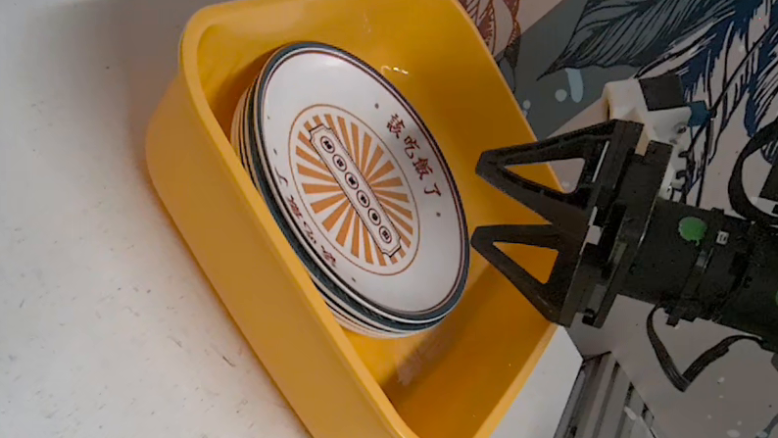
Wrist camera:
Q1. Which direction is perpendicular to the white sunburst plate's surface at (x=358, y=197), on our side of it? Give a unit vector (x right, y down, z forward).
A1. (0.69, -0.47, -0.55)

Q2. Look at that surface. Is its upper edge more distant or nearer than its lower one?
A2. more distant

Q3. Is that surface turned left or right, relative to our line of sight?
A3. right

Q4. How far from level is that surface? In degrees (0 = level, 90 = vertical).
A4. 3 degrees

